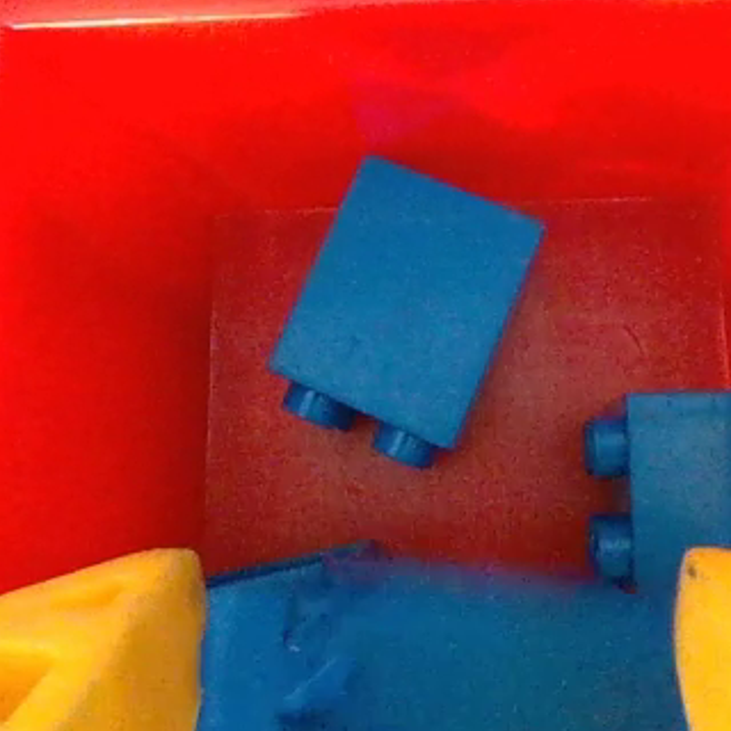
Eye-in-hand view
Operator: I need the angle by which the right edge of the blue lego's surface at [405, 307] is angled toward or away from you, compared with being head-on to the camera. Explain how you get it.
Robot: Normal (right, down, forward): (-0.13, -0.10, -0.99)
Result: 5 degrees toward
